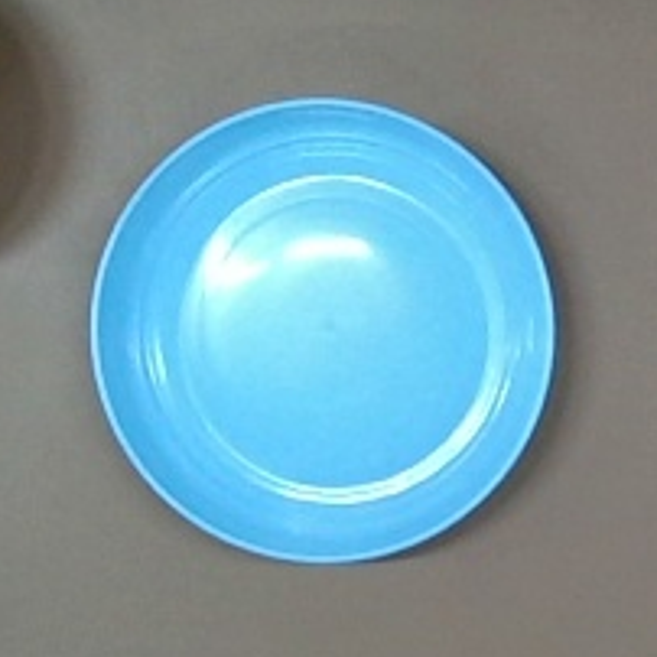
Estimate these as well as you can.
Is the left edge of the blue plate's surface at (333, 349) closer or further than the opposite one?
further
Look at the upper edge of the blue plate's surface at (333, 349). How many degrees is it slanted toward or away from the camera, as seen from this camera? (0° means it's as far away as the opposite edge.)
toward by 1°
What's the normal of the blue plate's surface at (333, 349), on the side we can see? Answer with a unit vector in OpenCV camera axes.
x=-0.22, y=0.00, z=-0.98
